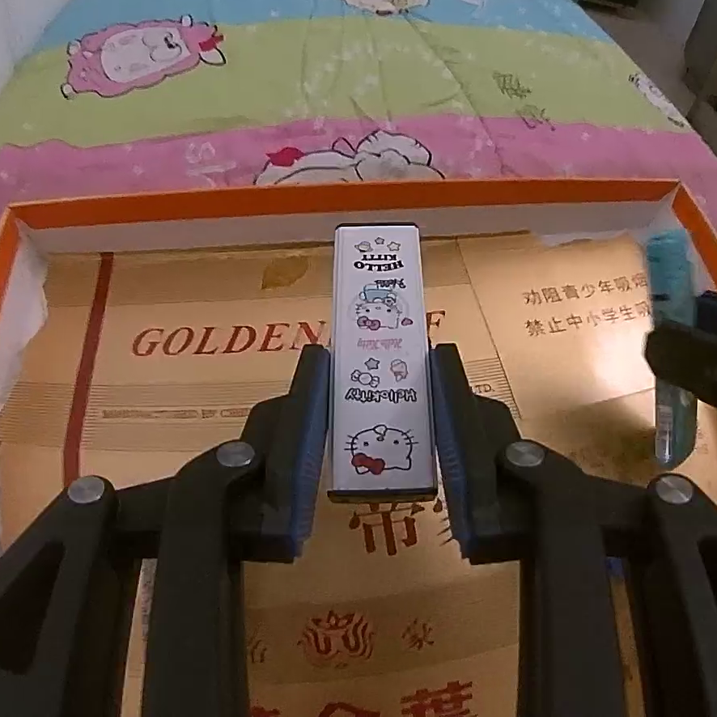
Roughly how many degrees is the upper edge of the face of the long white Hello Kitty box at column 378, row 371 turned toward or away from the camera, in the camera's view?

away by 22 deg

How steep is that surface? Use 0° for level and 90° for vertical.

5 deg

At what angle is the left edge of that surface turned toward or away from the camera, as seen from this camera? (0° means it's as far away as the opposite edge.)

toward by 3 deg

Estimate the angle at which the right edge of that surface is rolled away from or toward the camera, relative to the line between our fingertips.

away by 2 deg

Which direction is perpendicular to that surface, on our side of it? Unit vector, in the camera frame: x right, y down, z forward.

x=0.01, y=-0.39, z=-0.92

